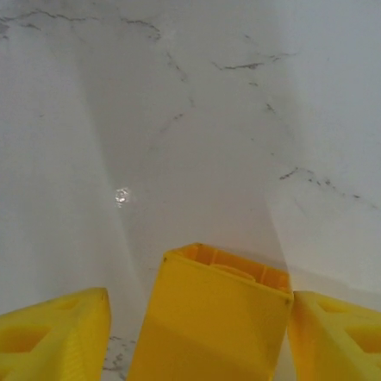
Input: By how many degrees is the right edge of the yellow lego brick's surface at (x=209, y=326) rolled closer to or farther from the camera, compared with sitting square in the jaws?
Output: 14° closer to the camera
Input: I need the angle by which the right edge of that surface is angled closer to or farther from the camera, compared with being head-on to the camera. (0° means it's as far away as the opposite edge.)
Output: 13° closer to the camera
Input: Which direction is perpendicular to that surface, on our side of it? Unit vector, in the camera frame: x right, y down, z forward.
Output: [-0.26, -0.09, -0.96]
